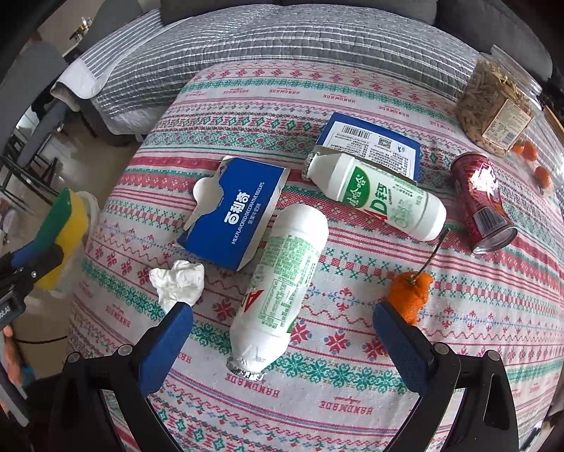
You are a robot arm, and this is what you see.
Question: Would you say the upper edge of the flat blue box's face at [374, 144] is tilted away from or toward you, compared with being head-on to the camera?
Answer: Away.

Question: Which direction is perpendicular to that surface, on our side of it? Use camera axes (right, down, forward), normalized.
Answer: [-0.08, -0.45, -0.89]

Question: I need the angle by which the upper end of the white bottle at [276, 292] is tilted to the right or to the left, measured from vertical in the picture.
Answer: 22° right.

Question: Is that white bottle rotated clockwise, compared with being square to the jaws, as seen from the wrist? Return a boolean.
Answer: True

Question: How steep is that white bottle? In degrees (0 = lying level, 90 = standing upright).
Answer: 0°.

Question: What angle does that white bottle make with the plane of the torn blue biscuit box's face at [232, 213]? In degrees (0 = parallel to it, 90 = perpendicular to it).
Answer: 0°.

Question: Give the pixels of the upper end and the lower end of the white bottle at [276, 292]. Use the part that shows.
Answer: [311, 206] and [241, 377]

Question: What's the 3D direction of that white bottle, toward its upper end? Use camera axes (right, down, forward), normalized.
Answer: [0.38, -0.86, 0.33]

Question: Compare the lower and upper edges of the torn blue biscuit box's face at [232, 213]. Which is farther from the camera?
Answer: Upper.

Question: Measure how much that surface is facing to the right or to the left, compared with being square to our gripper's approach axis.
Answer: 6° left.

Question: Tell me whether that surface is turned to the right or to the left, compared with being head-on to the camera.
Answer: Left.

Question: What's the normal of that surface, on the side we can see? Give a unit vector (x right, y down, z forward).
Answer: [-0.09, -0.40, -0.91]

